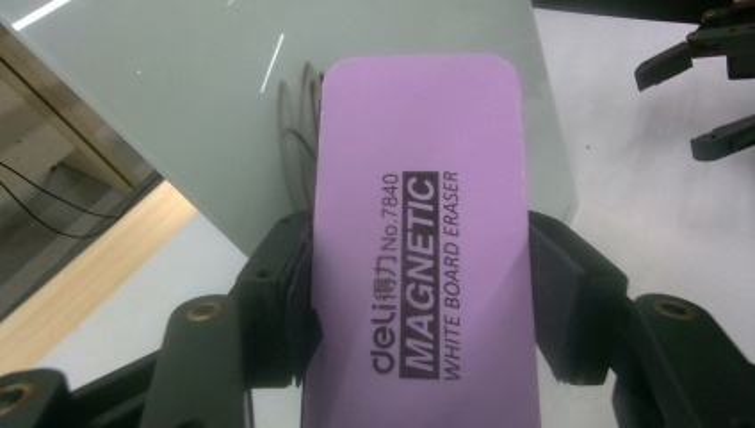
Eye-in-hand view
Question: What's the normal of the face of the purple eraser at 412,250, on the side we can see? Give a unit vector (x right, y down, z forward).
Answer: x=-0.05, y=-0.15, z=-0.99

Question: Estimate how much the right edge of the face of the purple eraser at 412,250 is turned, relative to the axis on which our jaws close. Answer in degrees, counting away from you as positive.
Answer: -3

